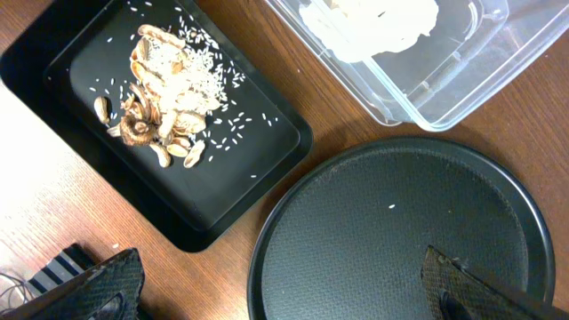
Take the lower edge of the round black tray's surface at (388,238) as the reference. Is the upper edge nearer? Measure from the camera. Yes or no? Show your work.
Normal (right, down, forward): (0.03, 0.12, -0.99)
Result: yes
